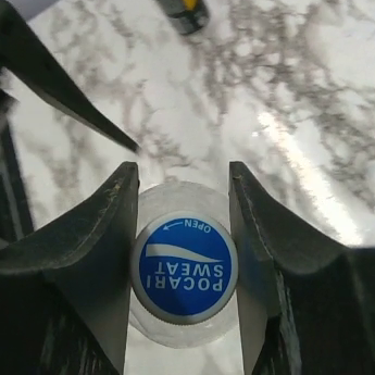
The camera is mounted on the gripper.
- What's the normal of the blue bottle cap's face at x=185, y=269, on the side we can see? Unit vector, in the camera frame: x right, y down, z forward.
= [0.05, -0.08, -1.00]
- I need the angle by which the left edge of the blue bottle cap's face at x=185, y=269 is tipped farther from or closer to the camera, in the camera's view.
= 3 deg closer
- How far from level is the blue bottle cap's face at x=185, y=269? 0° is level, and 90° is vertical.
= 27 deg
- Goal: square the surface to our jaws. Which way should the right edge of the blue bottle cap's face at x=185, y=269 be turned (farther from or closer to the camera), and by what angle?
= Turn it 5 deg closer to the camera
